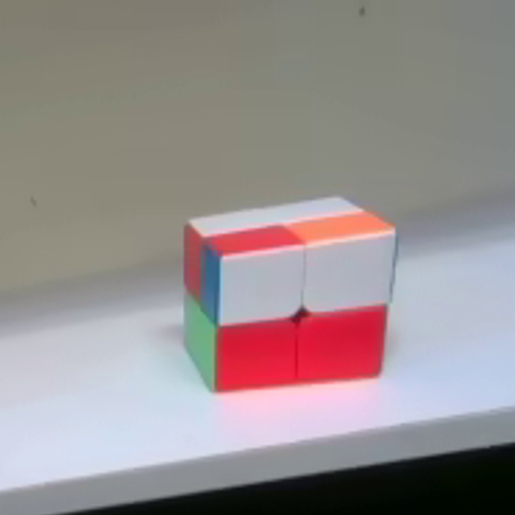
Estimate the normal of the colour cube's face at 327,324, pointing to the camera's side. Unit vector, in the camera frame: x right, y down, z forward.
(0.26, 0.35, -0.90)
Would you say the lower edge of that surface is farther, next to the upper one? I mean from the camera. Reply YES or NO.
YES
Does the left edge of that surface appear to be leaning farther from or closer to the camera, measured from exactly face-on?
closer
